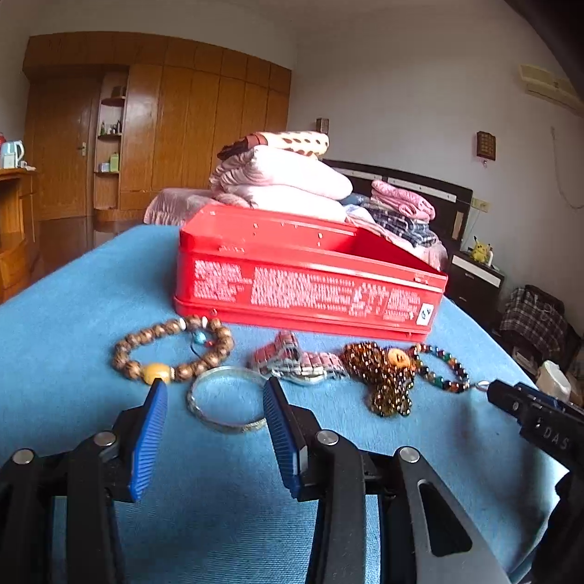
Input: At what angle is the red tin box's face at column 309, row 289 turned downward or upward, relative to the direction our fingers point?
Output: downward by 12 degrees
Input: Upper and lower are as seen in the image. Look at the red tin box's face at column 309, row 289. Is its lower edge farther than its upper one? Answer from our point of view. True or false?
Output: true
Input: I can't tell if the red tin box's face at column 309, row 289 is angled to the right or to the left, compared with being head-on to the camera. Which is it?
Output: to the right
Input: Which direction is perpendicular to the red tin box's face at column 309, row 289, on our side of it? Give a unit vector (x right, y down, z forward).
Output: (0.16, 0.39, -0.91)
